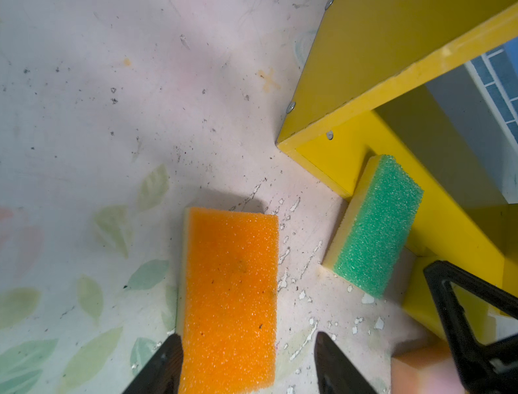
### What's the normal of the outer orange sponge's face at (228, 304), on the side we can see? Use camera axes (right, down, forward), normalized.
[0.52, -0.12, -0.85]

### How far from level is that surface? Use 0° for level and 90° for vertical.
1°

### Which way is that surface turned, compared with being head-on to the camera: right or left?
Right

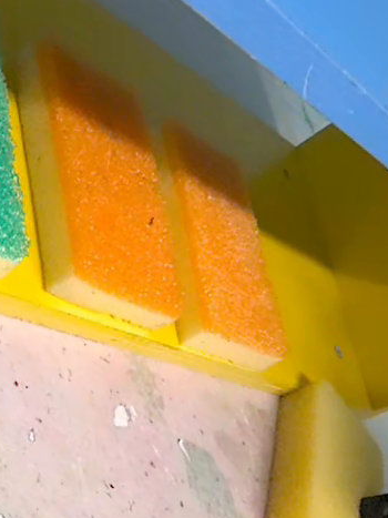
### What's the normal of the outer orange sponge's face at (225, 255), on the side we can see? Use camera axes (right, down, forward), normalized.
[0.78, -0.43, -0.44]

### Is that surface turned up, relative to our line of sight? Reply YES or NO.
YES

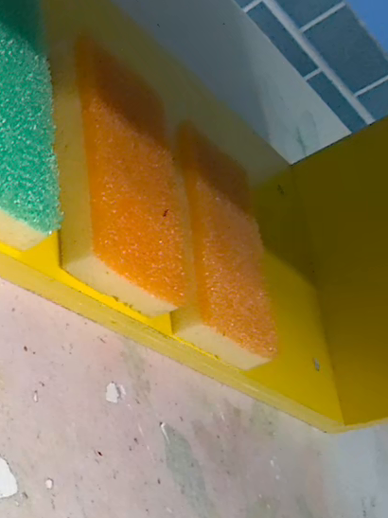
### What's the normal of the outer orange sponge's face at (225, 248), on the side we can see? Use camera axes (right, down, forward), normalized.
[0.86, -0.34, -0.37]

